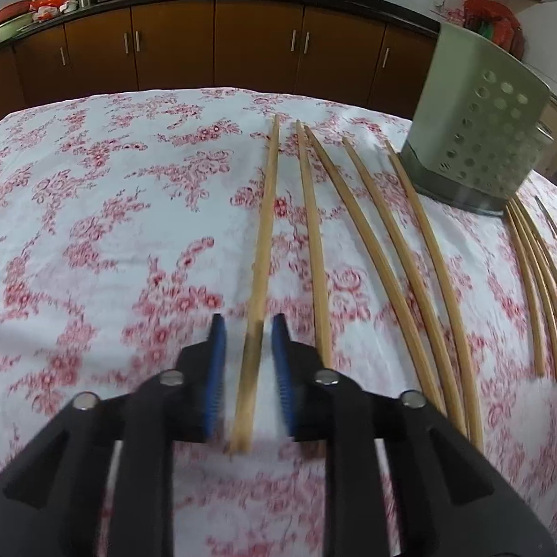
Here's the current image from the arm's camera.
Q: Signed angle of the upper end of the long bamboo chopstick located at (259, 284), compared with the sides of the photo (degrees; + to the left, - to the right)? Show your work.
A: Ends: upper (276, 114); lower (239, 452)
Result: -6
